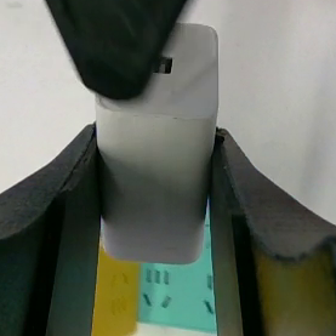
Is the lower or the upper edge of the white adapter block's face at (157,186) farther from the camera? lower
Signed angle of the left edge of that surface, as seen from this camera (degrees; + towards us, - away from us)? -6
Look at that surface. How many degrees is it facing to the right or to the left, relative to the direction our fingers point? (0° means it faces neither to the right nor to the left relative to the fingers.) left by 2 degrees
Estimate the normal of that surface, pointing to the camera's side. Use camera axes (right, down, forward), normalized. [-0.06, 0.66, -0.75]
